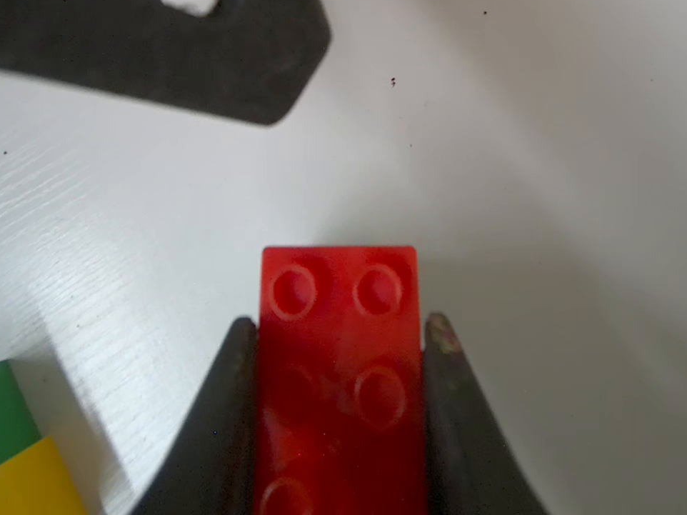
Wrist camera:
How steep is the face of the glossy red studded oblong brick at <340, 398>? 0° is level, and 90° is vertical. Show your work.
Normal (right, down, forward): [-0.07, -0.01, -1.00]
Up: [0.04, -0.01, -1.00]
Result: 7 deg
